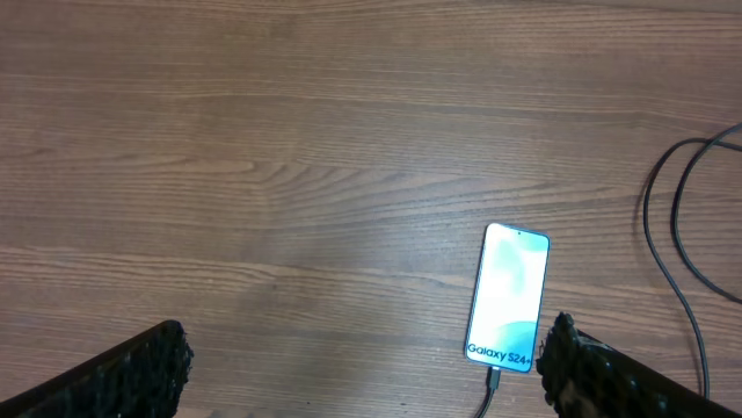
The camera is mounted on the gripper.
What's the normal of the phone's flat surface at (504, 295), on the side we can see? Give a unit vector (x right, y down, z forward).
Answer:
(-0.02, -0.19, -0.98)
